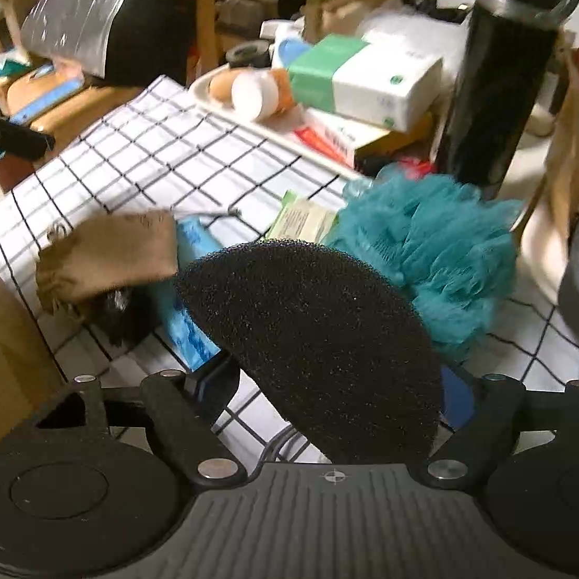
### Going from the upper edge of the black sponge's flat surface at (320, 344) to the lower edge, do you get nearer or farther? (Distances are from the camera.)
Farther.

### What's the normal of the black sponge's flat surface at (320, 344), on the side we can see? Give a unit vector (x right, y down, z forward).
(-0.12, 0.07, -0.99)

